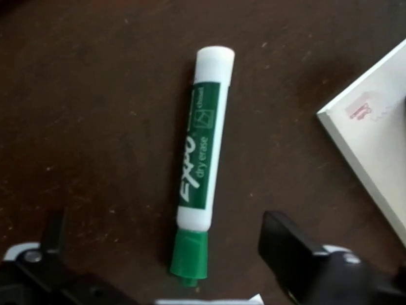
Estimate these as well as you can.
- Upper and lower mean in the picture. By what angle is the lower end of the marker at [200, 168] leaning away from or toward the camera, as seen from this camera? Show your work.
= Ends: lower [183, 284]; upper [217, 46]
Axis, upper to lower (right, down, forward): (-0.13, 0.99, -0.10)
Result: toward the camera by 4°
